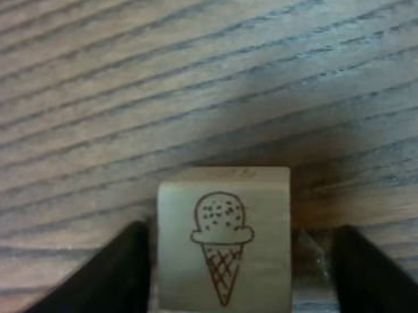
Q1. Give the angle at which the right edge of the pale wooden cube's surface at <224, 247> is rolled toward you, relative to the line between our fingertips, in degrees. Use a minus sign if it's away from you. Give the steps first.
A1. Normal (right, down, forward): [-0.15, 0.05, -0.99]
Line between the fingertips: [0.99, 0.01, -0.12]
Result: 2

